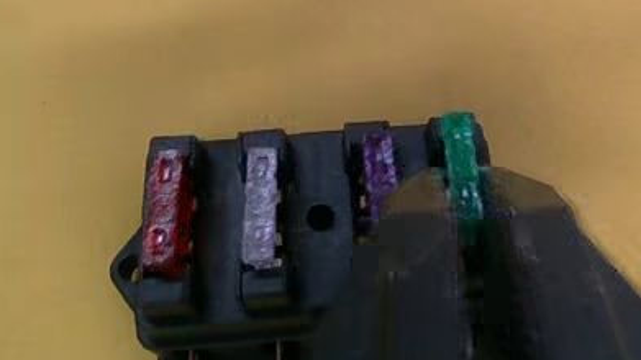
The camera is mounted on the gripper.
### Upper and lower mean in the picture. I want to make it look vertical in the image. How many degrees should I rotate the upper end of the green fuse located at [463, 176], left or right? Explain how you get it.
Ends: upper [454, 113]; lower [473, 240]
Result: turn it right by 8 degrees

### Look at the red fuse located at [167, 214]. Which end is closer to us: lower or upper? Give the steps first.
Ends: upper [166, 149]; lower [169, 279]
Axis, lower to upper (right, down, forward): (-0.13, -0.88, 0.46)
Result: lower

